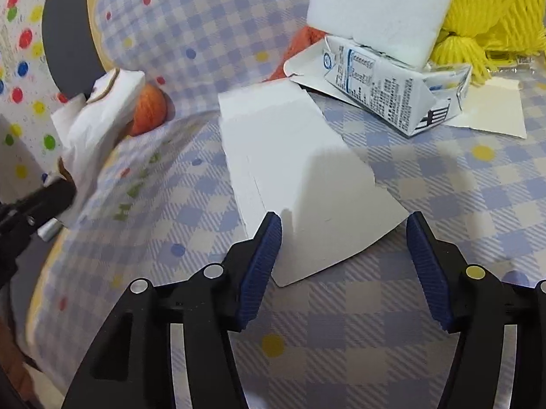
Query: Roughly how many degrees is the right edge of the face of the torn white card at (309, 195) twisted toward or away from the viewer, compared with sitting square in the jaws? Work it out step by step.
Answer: Normal (right, down, forward): [-0.25, -0.59, -0.77]
Line between the fingertips: [0.97, 0.03, -0.25]
Result: toward by 4 degrees
